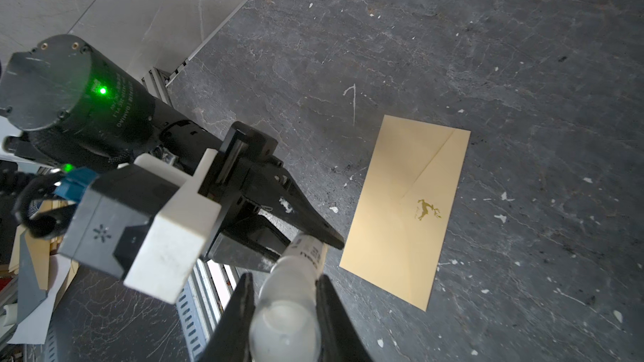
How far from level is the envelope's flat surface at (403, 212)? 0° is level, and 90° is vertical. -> 1 degree
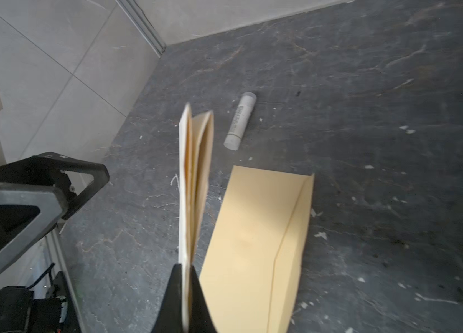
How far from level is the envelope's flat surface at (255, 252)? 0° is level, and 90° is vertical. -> 0 degrees
